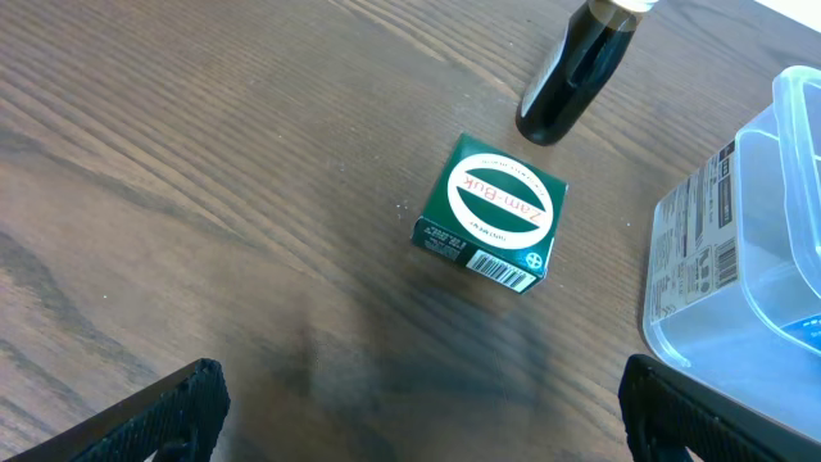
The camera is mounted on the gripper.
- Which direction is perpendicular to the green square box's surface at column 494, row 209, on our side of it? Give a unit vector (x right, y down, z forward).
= [0.20, -0.45, -0.87]
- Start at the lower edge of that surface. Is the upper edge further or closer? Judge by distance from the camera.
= Further.
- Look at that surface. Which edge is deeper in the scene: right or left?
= Right.
